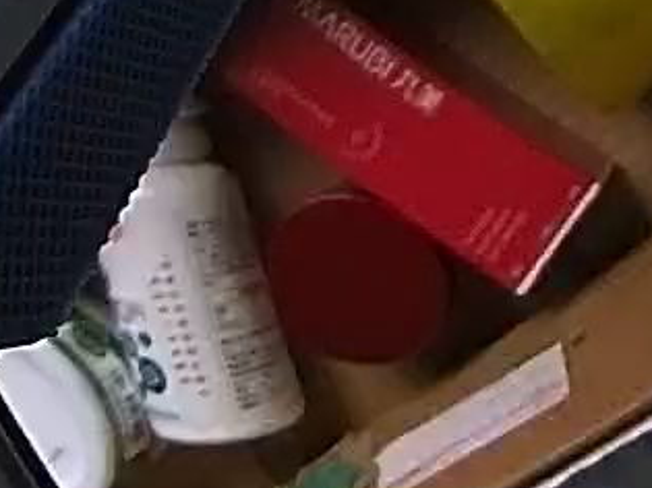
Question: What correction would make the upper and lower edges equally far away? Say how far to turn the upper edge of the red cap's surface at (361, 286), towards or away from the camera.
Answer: turn it away from the camera by 16°

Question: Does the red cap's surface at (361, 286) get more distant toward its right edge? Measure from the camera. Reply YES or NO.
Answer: NO

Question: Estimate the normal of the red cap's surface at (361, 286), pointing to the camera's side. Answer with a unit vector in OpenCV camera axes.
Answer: (-0.29, 0.24, -0.93)

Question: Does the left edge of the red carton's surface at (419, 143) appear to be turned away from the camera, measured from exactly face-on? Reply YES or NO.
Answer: YES

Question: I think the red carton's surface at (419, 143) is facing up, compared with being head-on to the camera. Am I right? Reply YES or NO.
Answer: NO

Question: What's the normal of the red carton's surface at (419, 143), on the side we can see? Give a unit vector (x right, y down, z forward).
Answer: (-0.30, 0.22, -0.93)

